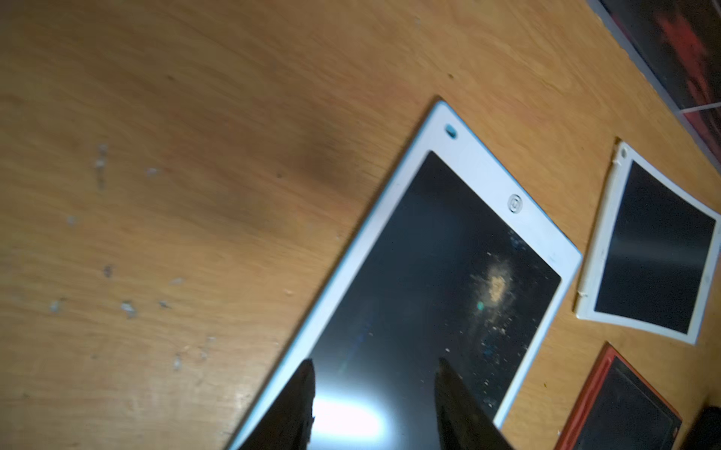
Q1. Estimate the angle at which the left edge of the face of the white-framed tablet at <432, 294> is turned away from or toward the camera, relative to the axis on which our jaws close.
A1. 21 degrees toward the camera.

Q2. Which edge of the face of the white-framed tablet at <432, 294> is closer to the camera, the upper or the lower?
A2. The upper edge.

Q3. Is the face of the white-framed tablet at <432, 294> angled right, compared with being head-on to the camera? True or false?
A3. True.

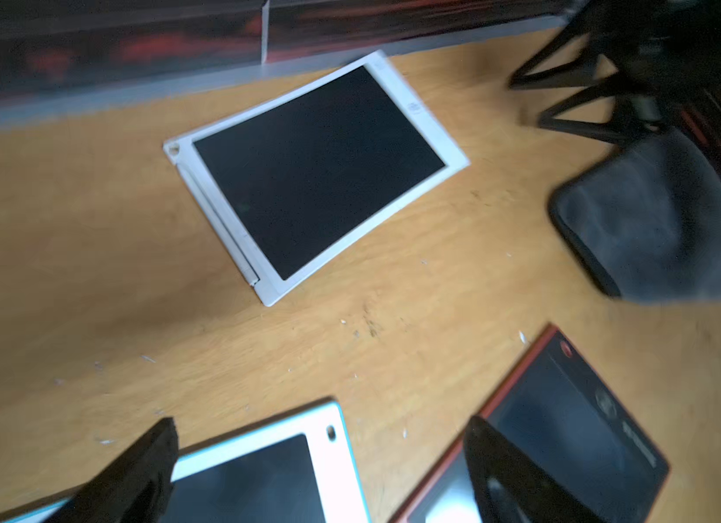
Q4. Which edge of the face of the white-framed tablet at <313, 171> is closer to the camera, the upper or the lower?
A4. The lower edge.

